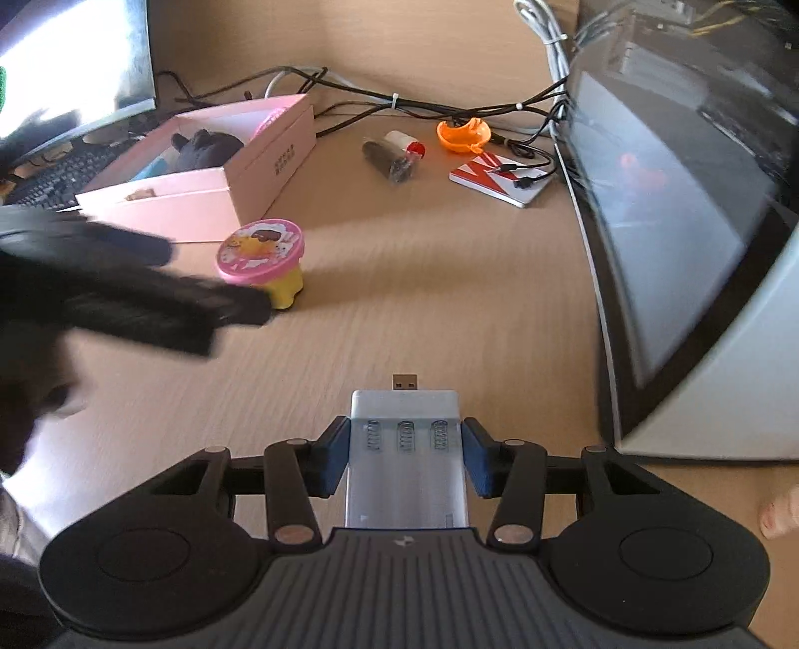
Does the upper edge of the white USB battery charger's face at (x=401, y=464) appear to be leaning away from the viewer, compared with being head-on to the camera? Yes
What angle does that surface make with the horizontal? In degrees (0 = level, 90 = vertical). 3 degrees
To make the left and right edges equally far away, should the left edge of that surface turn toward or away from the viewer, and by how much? Turn it 2 degrees away from the viewer
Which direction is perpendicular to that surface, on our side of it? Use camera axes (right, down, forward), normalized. (0.04, -0.65, -0.76)
